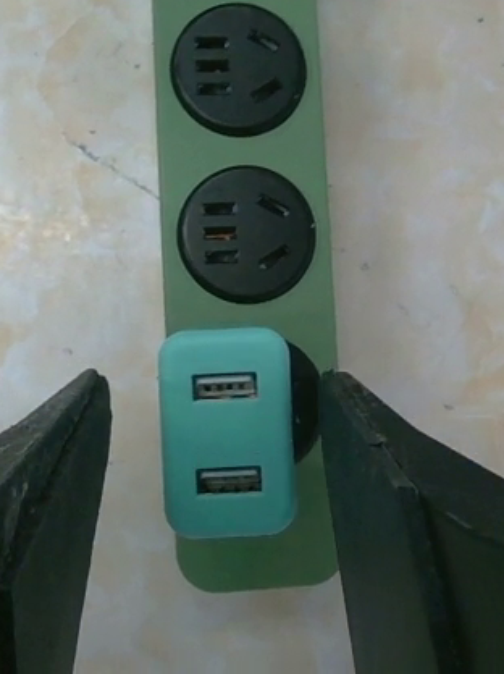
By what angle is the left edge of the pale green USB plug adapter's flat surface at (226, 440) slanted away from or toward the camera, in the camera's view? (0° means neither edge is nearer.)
toward by 2°
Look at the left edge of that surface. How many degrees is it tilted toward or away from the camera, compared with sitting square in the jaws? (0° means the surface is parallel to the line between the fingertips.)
toward by 2°
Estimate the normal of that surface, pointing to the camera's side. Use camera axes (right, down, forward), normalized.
[0.07, 0.00, -1.00]
